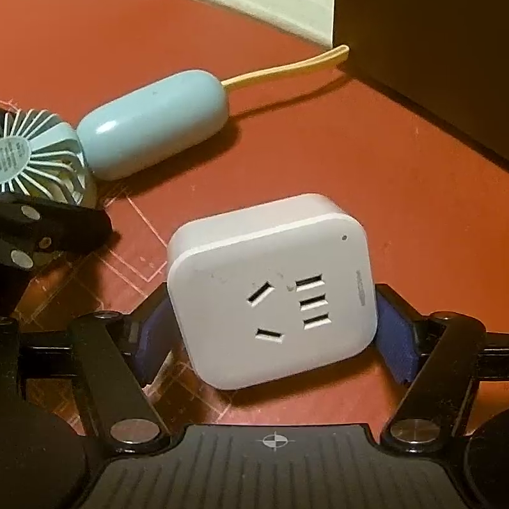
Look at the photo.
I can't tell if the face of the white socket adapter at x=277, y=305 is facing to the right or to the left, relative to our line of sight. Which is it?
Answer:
To the right.
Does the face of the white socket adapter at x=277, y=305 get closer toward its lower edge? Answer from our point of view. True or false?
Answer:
False.
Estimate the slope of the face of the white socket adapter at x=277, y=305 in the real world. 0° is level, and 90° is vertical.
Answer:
42°.
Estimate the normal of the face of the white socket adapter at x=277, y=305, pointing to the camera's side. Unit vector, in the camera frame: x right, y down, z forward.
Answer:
(0.14, 0.23, -0.96)
